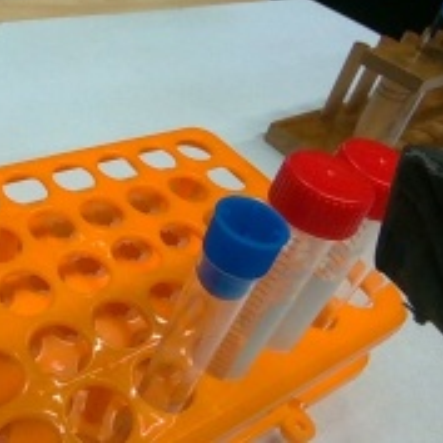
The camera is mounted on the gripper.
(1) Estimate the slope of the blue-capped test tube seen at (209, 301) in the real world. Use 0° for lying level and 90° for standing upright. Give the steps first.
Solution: Ends: upper (260, 201); lower (155, 407)
Axis, lower to upper (right, down, forward): [0.32, -0.70, -0.64]
Up: [0.33, -0.71, -0.62]
Result: 89 degrees.
